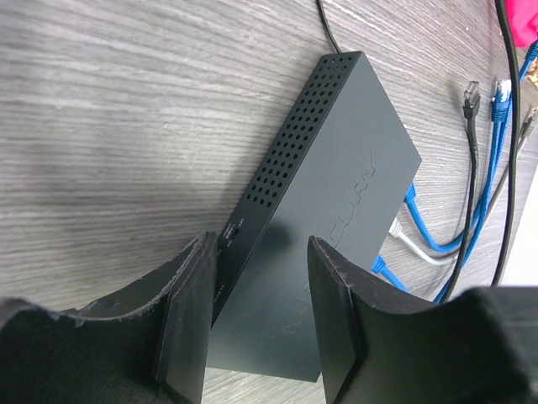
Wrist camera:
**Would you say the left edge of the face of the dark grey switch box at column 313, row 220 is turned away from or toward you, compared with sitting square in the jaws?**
toward

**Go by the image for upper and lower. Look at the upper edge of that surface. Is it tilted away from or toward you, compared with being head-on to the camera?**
toward

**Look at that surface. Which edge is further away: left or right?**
right

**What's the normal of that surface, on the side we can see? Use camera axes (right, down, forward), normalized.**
[0.61, 0.22, -0.76]

